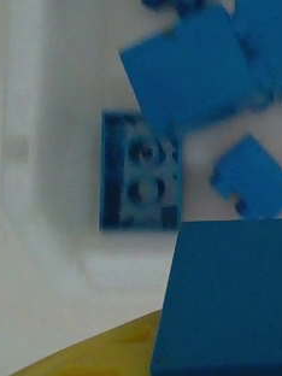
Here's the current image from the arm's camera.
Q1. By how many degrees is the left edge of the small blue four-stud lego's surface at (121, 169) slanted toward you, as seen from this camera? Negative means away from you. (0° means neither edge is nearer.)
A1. -4

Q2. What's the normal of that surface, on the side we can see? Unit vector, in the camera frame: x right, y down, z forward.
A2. x=-0.03, y=0.02, z=-1.00

